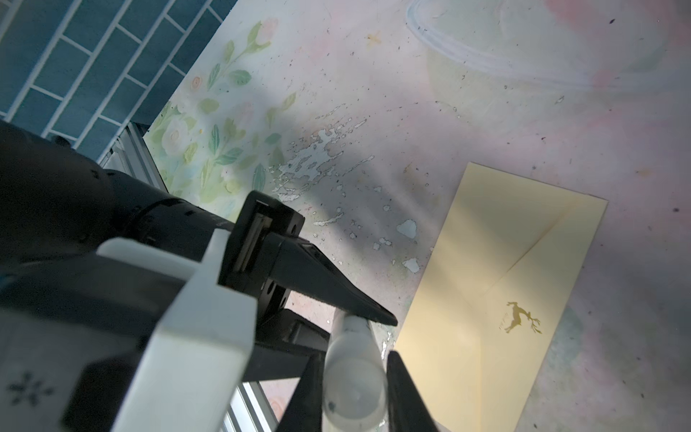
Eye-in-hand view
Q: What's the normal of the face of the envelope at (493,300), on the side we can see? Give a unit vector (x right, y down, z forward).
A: [-0.39, -0.19, -0.90]
